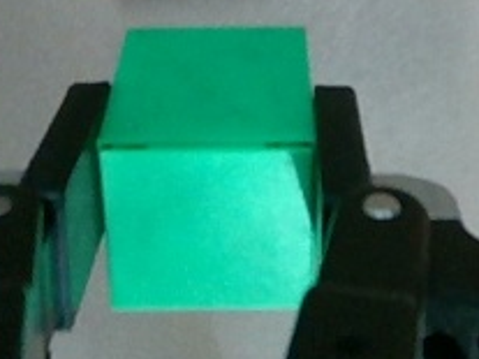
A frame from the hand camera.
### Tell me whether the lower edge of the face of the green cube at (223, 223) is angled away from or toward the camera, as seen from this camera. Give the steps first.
Normal (right, down, forward): x=-0.01, y=0.60, z=-0.80
Result: Away.

